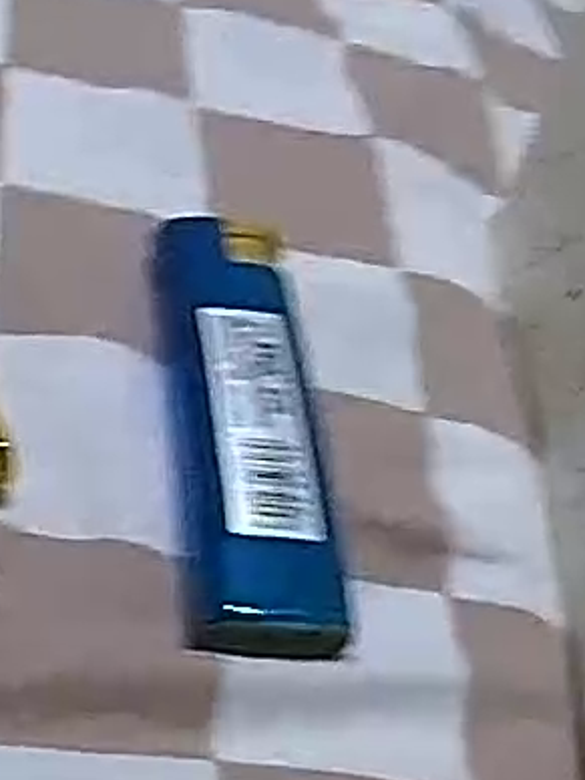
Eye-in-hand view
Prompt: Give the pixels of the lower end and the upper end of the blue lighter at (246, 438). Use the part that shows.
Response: (266, 668) and (212, 211)

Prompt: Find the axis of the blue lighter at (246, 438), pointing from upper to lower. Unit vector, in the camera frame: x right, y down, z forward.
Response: (0.12, 0.75, -0.66)

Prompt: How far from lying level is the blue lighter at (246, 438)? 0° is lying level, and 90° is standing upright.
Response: 0°

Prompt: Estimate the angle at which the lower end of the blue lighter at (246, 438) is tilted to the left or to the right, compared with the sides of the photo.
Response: to the right by 7°

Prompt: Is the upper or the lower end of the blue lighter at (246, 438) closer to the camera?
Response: the lower end

